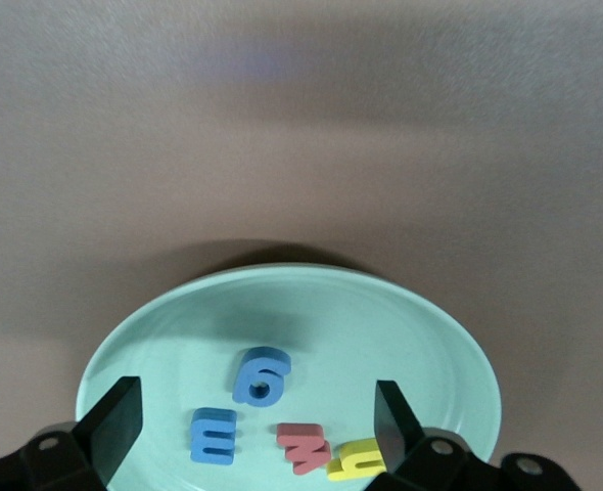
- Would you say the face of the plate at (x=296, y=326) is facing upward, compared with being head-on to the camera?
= no
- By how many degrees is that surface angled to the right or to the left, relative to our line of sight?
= 2° right
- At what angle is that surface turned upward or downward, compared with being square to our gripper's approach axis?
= 22° down
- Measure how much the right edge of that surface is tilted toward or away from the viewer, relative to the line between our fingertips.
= 0°
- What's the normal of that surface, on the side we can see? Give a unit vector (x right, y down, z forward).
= (0.04, 0.44, -0.90)
